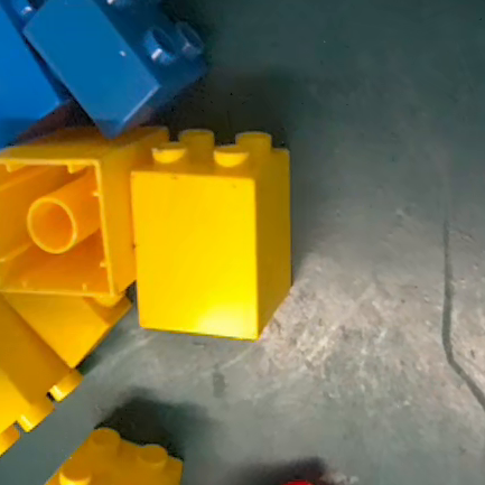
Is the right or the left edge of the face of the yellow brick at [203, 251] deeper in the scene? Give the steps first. Normal (right, down, forward): (-0.24, 0.32, -0.92)
Result: Left
